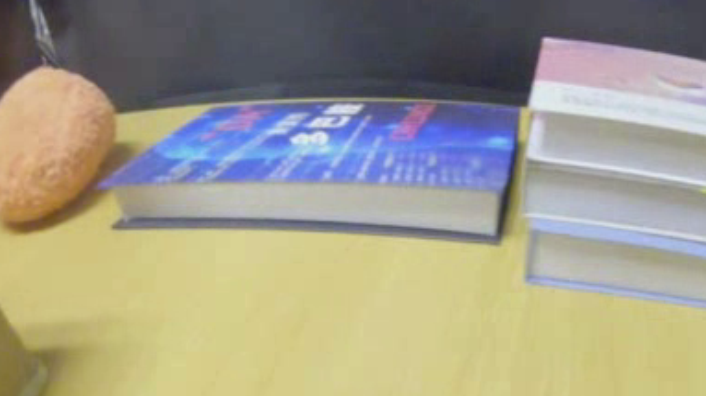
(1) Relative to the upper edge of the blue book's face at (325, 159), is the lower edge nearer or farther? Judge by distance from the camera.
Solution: nearer
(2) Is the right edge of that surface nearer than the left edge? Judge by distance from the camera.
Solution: yes
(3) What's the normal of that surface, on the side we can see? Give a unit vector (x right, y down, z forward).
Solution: [-0.08, -0.88, -0.48]
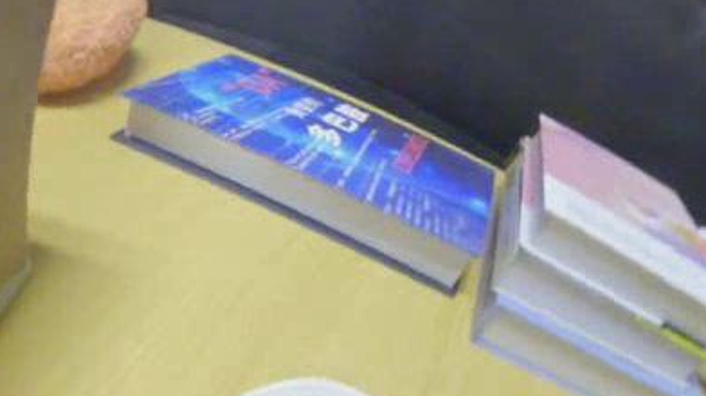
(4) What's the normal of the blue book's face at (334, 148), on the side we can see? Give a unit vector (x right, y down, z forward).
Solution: [0.38, -0.78, -0.49]
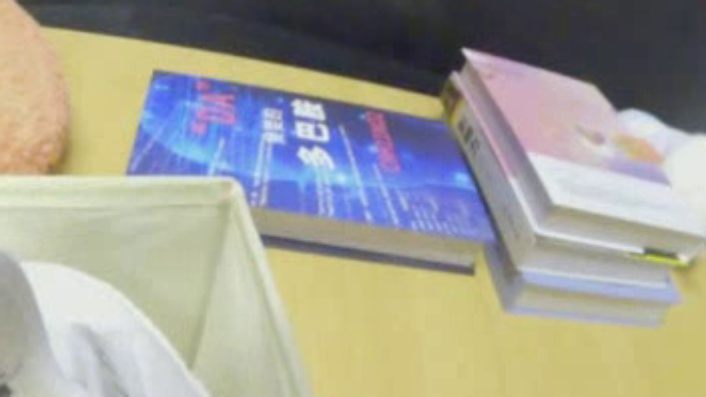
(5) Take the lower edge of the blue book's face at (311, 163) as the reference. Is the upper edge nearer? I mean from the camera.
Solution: no
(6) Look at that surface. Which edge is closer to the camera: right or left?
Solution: the left edge
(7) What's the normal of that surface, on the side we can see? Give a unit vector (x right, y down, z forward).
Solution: [0.34, -0.73, -0.59]
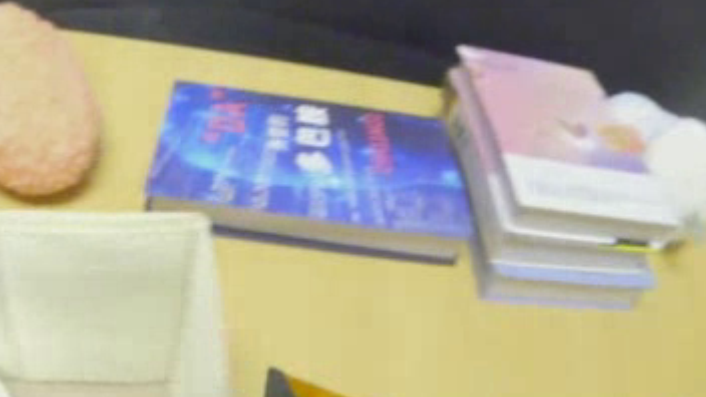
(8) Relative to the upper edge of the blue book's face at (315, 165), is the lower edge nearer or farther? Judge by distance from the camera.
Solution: nearer
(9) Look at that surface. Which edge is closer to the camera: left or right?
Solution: the left edge
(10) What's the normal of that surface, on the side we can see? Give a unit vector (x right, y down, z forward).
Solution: [0.28, -0.69, -0.67]
